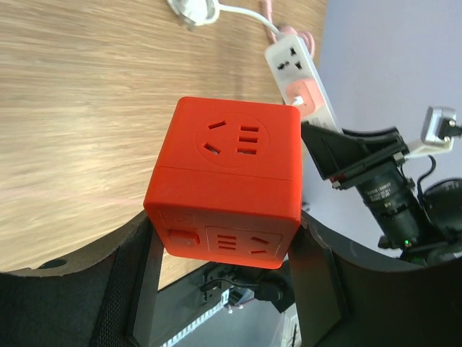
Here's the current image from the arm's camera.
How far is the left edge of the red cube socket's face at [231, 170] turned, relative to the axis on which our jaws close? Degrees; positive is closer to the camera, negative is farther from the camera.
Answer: -1
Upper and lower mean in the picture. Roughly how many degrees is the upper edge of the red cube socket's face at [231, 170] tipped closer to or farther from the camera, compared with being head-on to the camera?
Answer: farther from the camera by 36°
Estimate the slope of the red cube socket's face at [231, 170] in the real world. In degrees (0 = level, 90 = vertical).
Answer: 69°
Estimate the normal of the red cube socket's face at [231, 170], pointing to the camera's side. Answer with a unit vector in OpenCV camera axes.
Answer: x=0.00, y=-0.58, z=-0.82
